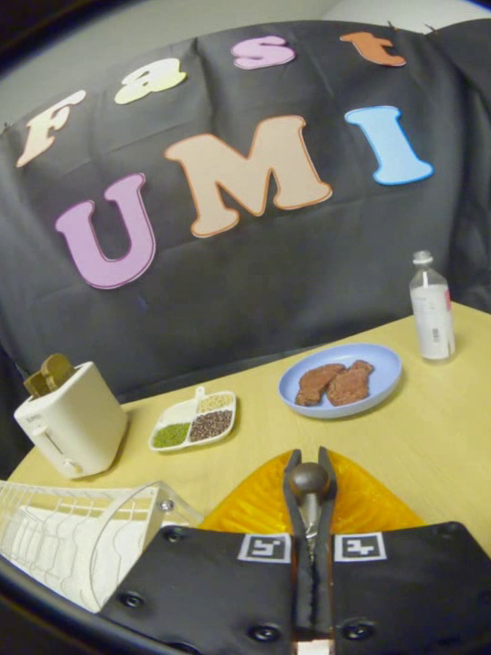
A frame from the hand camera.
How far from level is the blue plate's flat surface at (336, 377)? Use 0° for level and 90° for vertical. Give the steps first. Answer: Normal (right, down, forward): (-0.37, -0.89, -0.26)
Up: (-0.33, -0.91, -0.26)
Result: 2°
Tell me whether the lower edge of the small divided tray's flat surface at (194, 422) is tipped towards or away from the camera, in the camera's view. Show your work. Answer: Normal (right, down, forward): (-0.36, -0.90, -0.26)
Result: towards
